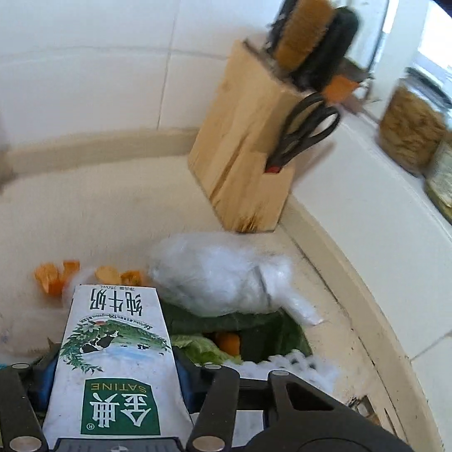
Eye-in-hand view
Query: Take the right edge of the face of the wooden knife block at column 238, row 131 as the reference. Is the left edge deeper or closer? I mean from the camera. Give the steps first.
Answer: Normal (right, down, forward): (-0.86, 0.07, -0.51)
Result: Deeper
